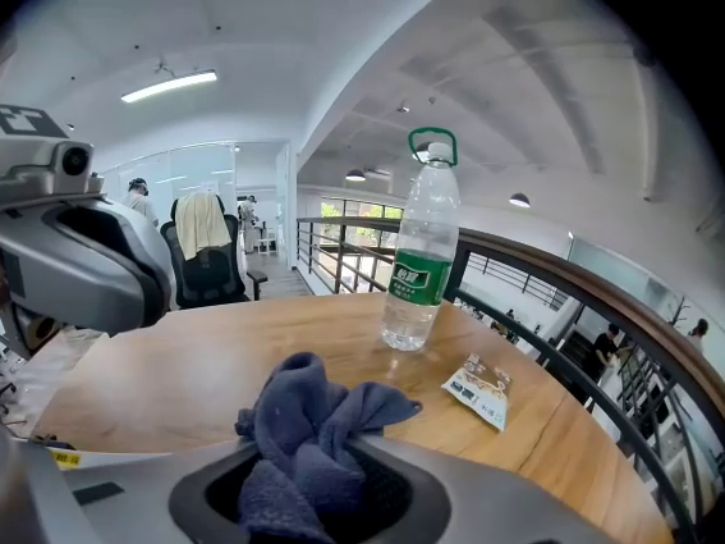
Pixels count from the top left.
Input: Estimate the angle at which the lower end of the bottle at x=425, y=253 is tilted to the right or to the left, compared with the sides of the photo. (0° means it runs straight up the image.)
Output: 11° left
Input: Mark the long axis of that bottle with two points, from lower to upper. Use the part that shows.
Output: x=399, y=349 and x=441, y=142
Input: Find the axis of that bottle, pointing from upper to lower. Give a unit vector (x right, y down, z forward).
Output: [-0.15, 0.98, 0.14]
